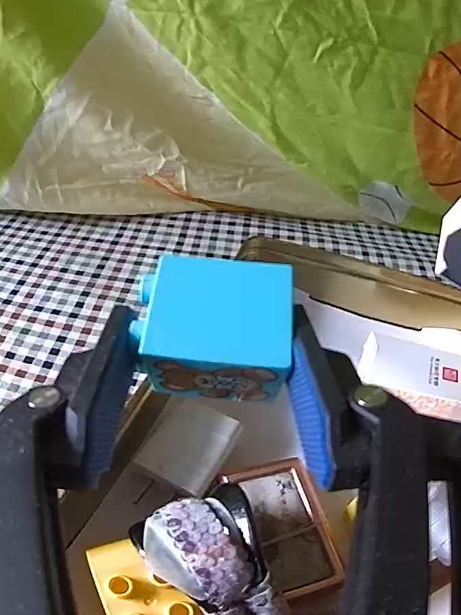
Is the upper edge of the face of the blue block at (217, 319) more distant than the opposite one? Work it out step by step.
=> Normal (right, down, forward): [0.05, -0.45, -0.89]
Result: yep
